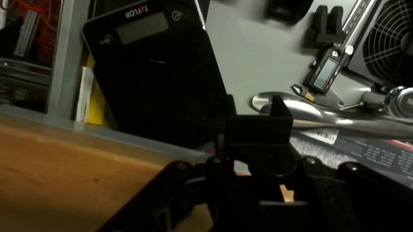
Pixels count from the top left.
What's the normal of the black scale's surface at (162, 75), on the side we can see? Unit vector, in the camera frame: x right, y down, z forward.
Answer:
(-0.06, 0.16, -0.99)
